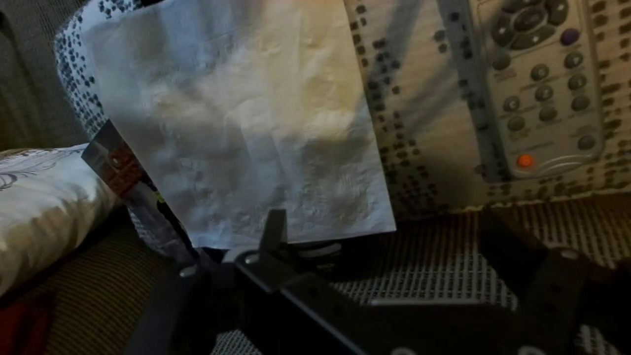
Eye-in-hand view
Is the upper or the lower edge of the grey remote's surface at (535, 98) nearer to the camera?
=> Upper
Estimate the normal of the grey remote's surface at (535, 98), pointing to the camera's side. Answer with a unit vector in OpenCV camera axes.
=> [-0.19, 0.41, -0.89]
